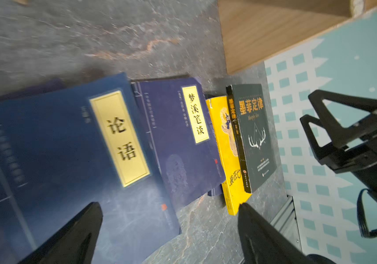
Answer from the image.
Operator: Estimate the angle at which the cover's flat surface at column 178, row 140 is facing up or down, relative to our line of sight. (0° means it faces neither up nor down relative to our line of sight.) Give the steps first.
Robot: Normal (right, down, forward): x=0.62, y=-0.11, z=-0.77
Result: Up by 5°.
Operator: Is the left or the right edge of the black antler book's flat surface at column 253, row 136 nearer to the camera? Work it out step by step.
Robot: Normal (right, down, forward): x=0.69, y=-0.09, z=-0.72
Result: The left edge.
